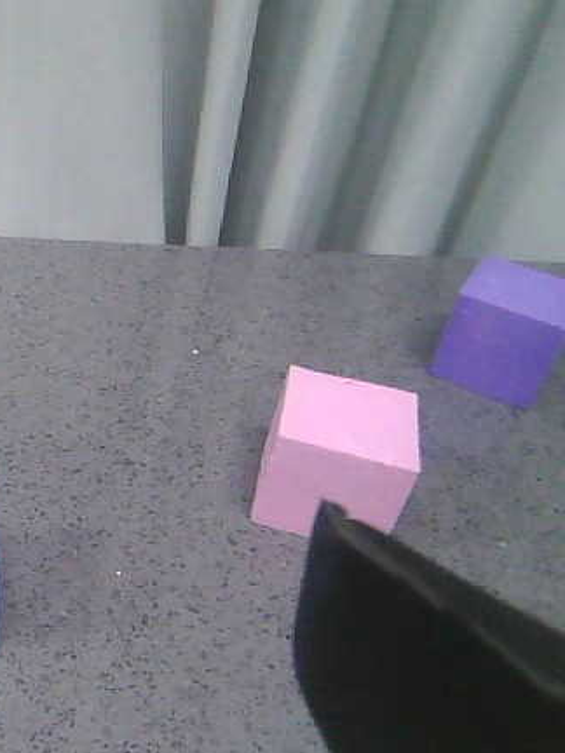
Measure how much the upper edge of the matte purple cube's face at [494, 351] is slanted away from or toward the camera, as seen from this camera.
toward by 28°
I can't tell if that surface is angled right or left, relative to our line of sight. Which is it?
left
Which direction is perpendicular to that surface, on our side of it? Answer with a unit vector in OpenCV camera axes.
[-0.39, 0.48, -0.79]
